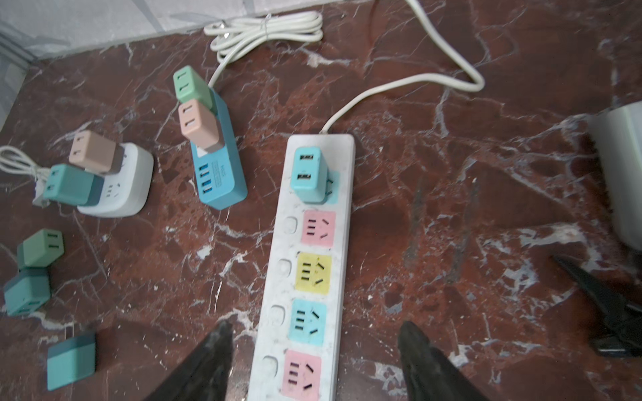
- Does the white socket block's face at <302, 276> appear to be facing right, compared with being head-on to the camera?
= No
